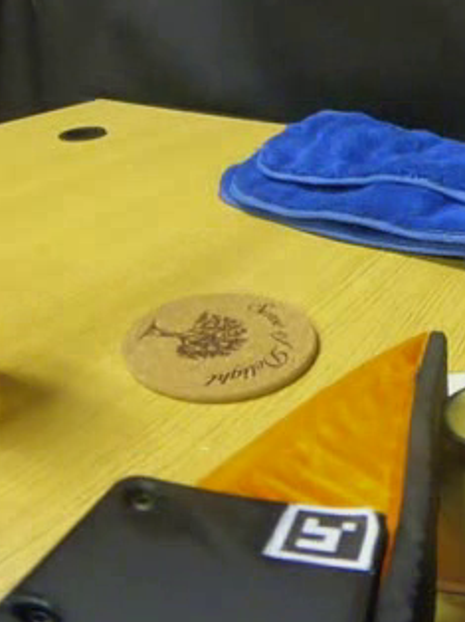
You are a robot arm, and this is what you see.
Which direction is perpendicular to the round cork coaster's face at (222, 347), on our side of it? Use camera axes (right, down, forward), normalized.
(-0.15, -0.84, -0.52)

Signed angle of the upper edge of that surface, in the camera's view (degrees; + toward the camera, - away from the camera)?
-54

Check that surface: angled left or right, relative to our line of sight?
left

